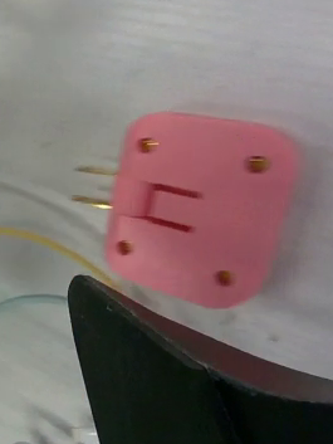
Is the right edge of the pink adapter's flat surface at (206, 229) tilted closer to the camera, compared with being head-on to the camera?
Yes.

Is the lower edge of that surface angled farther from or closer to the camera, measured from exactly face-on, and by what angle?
Farther from the camera by 10 degrees.

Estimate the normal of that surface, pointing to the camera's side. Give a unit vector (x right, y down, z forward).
[-0.30, 0.16, -0.94]

